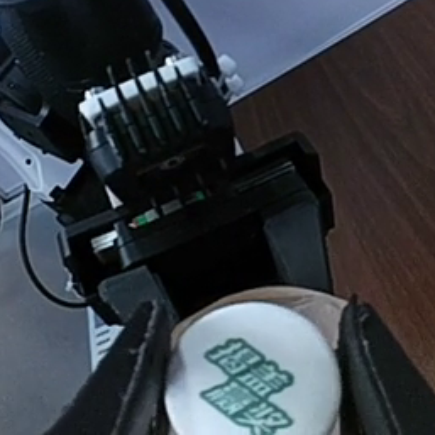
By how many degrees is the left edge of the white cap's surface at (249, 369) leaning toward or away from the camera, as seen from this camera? away from the camera by 7°
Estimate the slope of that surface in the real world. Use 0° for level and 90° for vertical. 20°
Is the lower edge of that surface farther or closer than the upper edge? closer
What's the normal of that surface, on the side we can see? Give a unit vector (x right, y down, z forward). (-0.16, -0.47, -0.87)
